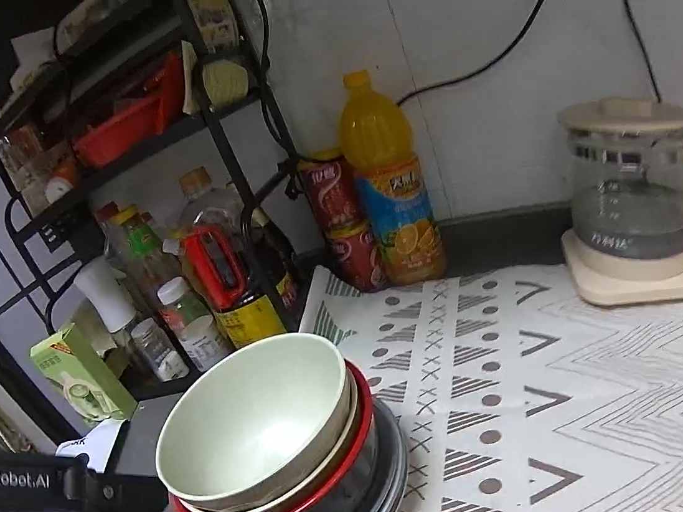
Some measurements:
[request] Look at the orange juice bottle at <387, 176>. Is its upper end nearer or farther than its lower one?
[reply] Nearer
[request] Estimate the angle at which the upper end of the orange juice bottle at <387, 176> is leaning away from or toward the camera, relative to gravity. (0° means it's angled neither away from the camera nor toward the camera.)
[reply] Away by 6°
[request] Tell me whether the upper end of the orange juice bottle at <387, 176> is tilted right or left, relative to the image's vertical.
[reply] Left
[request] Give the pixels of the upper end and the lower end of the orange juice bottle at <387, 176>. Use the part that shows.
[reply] <352, 72> and <422, 282>
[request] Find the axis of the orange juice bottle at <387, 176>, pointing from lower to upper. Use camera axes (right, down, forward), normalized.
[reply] [-0.35, -0.88, -0.31]
